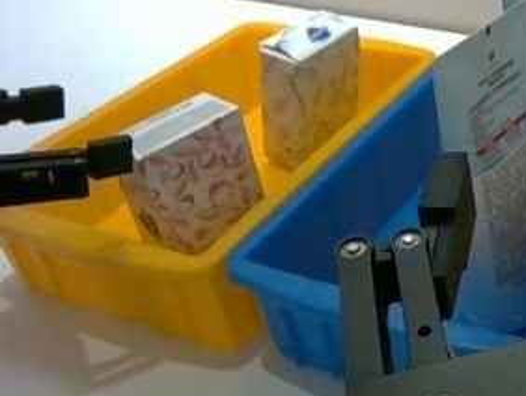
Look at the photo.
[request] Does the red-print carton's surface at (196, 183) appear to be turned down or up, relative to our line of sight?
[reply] Down
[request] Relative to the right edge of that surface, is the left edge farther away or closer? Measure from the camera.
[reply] Closer
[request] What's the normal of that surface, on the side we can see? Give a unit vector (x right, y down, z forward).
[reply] (0.58, 0.44, -0.69)
